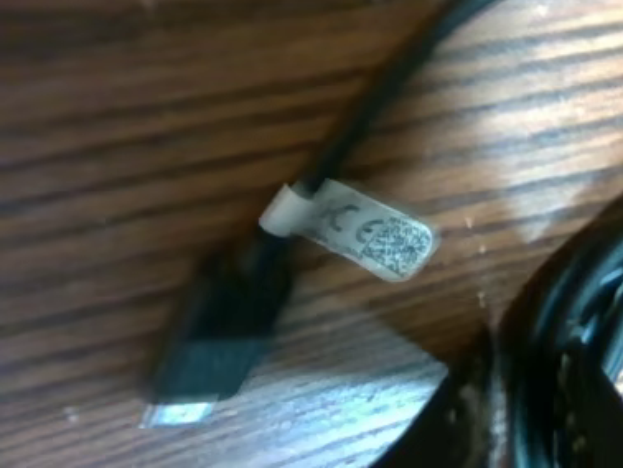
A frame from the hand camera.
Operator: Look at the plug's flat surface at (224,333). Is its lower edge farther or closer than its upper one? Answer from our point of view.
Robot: farther
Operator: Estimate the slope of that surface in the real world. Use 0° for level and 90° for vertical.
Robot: 2 degrees
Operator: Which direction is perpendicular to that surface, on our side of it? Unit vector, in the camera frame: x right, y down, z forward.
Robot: x=0.01, y=0.54, z=-0.84
